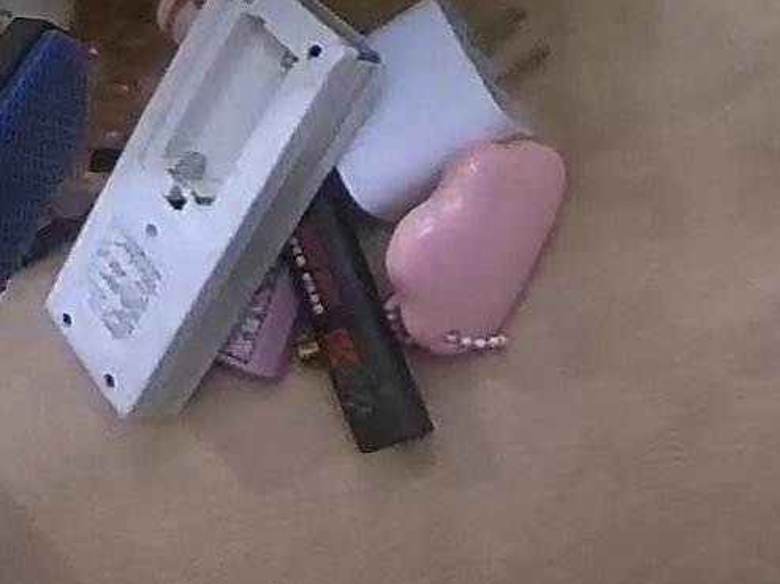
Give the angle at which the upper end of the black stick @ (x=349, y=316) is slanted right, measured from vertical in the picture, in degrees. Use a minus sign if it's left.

-18

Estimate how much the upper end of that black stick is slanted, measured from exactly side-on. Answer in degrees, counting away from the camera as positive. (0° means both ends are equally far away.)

-2

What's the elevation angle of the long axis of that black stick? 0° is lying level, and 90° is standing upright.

4 degrees.

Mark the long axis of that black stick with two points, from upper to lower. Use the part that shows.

(x=309, y=183) and (x=393, y=447)

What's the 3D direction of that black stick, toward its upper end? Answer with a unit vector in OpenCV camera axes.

[-0.28, -0.96, -0.01]

